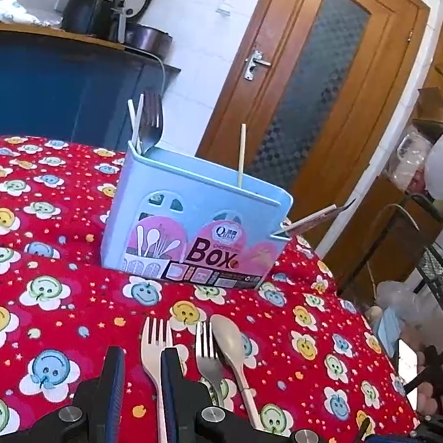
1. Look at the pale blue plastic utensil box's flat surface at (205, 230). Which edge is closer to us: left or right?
The left edge.
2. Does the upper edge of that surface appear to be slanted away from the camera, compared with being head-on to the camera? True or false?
False.
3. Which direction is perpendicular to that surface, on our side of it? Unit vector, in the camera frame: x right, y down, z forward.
x=0.34, y=0.49, z=-0.80
